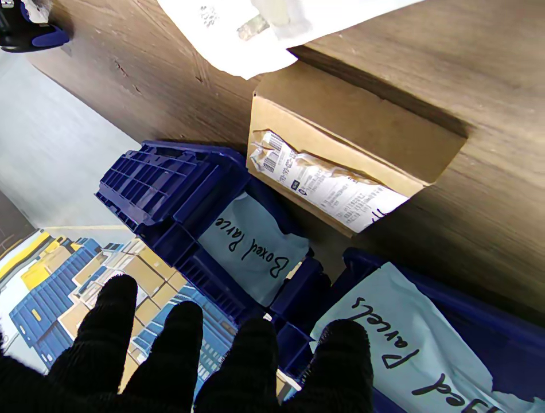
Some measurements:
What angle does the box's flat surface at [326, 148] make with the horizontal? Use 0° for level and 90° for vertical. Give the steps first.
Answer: Normal (right, down, forward): [-0.59, 0.73, -0.35]
Up: [-0.61, 0.72, -0.34]
Result: 2 degrees
